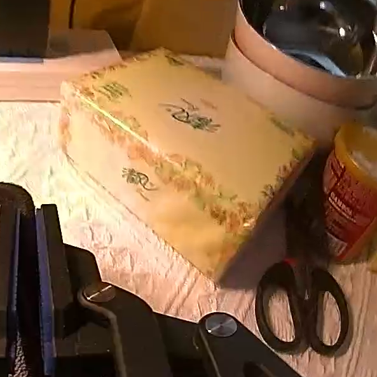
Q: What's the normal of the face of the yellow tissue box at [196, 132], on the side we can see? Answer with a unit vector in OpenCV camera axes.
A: x=0.28, y=-0.66, z=-0.70
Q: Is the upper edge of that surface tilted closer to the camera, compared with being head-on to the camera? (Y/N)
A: N
